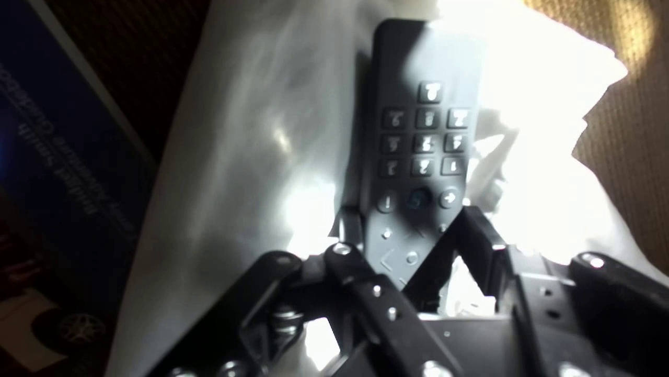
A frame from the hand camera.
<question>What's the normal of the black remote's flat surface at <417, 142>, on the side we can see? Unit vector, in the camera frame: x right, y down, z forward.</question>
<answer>x=0.16, y=0.27, z=-0.95</answer>
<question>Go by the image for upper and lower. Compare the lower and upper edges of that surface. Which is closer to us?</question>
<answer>Upper.</answer>
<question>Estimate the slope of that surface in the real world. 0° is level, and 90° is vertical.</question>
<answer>6°.</answer>
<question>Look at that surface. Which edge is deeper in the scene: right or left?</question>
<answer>Right.</answer>
